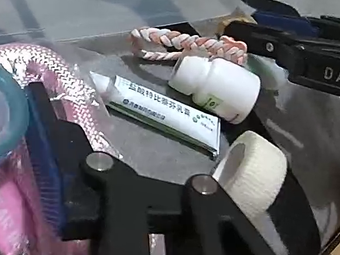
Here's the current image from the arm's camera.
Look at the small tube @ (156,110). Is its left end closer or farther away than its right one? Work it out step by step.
Ends: left (87,78); right (224,141)
Axis, right to left (right, down, forward): [-0.84, -0.39, -0.38]
Result: closer

